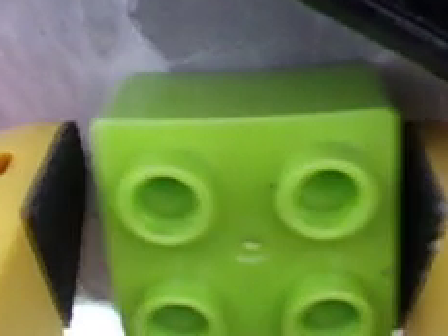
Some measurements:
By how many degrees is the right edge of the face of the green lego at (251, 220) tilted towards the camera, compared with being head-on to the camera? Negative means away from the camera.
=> 2
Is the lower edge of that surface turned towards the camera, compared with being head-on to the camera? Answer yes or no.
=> no
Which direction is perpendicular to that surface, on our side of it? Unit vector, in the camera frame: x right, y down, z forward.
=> [-0.06, 0.31, -0.95]
